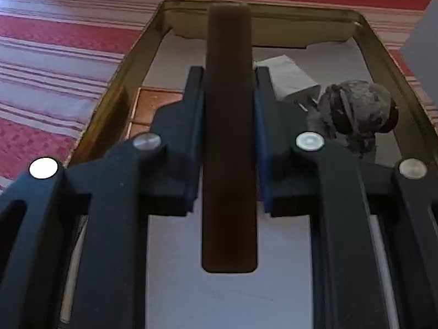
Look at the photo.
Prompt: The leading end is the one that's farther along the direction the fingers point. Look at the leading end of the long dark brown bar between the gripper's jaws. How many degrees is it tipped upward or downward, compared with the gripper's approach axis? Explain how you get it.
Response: Ends: upper [228, 4]; lower [230, 273]
Axis, lower to upper (right, down, forward): (0.00, -0.99, 0.11)
Fingers: (0.01, -0.70, 0.71)
Result: Upward by 39 degrees.

